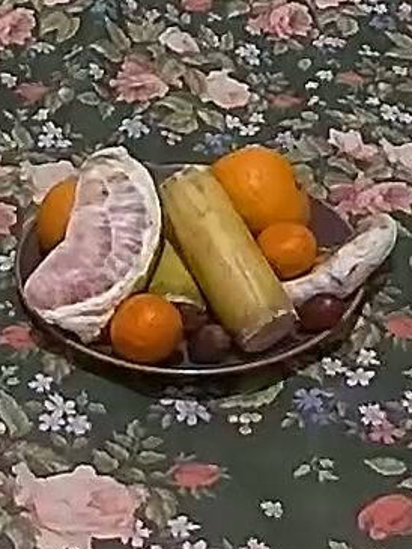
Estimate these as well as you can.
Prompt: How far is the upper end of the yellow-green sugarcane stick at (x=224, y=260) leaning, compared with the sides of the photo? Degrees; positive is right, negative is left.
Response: -29

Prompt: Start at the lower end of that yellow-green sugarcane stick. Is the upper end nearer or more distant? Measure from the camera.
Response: more distant

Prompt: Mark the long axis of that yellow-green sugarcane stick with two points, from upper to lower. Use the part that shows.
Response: (x=177, y=172) and (x=273, y=346)

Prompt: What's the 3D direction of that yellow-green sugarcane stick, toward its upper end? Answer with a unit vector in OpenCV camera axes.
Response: (-0.42, -0.83, 0.38)

